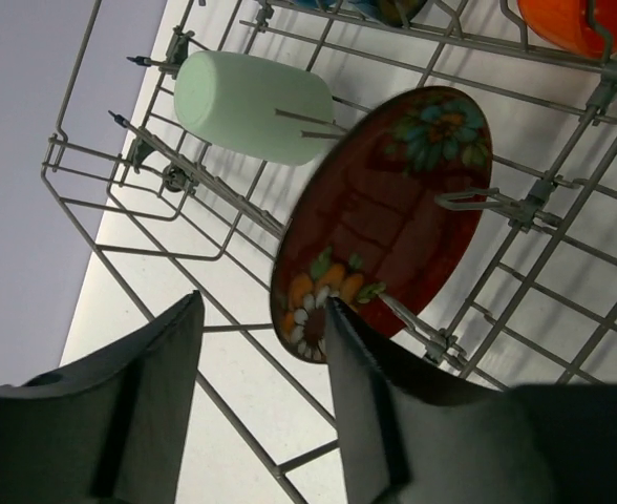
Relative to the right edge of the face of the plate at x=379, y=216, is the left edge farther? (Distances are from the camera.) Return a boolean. False
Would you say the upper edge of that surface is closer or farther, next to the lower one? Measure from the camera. Closer.
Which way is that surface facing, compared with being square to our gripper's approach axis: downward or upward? Up.
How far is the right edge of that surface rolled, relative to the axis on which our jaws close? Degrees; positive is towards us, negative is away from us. -27
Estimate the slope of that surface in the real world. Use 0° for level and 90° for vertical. 73 deg.
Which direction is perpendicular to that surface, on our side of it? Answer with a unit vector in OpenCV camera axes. [0.49, 0.45, -0.75]
